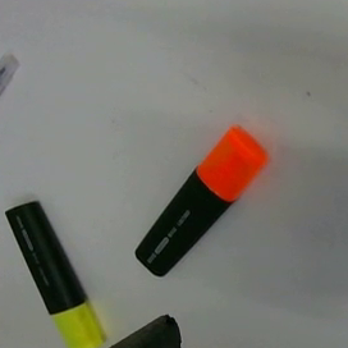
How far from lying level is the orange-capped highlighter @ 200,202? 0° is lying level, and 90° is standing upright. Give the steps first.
Ends: upper 252,137; lower 146,268
Axis, lower to upper (right, down, forward): [0.51, -0.69, -0.51]
Up: [-0.50, 0.19, -0.85]
Result: 2°.

